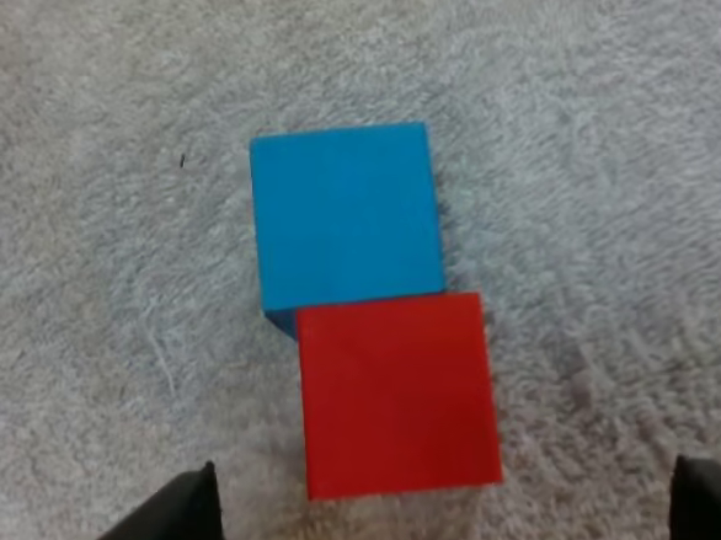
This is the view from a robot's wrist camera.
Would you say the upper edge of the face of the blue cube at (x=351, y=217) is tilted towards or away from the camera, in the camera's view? Away from the camera.
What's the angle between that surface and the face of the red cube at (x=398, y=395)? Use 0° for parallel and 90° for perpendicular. 1°.
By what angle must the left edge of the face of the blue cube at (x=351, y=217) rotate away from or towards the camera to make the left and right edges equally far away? Turn it 5° towards the camera.
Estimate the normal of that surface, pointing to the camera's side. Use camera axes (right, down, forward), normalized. (-0.07, -0.28, -0.96)
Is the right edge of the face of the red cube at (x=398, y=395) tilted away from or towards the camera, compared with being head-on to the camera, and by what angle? 1° towards the camera.
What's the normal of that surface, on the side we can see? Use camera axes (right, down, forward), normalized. (-0.07, -0.29, -0.96)
